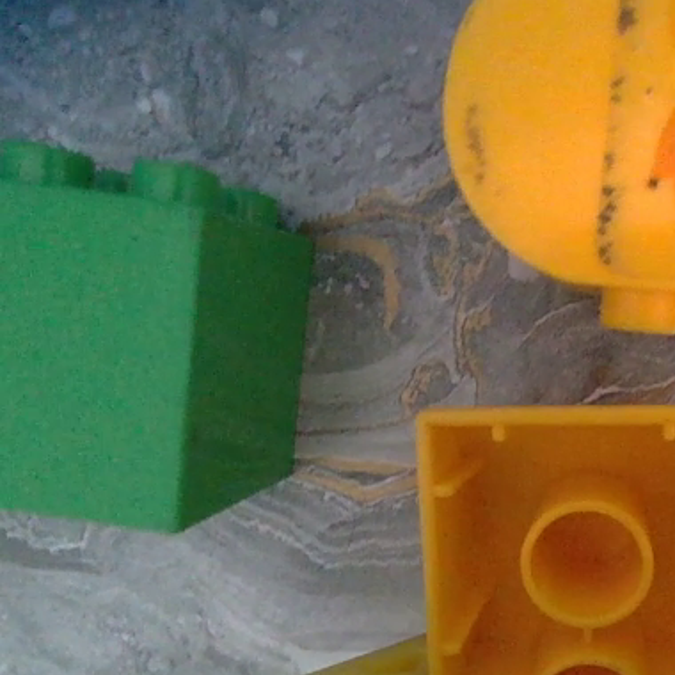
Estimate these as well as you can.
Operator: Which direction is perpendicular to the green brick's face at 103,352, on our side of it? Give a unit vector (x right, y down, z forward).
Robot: [-0.35, 0.03, -0.94]
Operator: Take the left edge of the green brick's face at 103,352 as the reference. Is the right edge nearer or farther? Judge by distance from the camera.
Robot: nearer
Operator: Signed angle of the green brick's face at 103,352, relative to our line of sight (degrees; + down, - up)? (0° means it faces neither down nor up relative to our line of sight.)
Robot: 4
